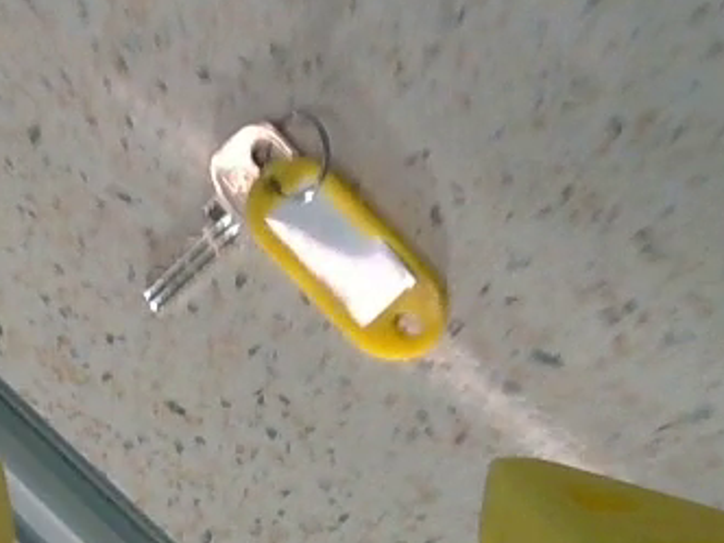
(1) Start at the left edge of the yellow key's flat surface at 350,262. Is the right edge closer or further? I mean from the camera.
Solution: Closer.
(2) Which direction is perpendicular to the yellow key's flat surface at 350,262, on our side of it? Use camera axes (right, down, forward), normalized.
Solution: [-0.26, 0.27, -0.93]
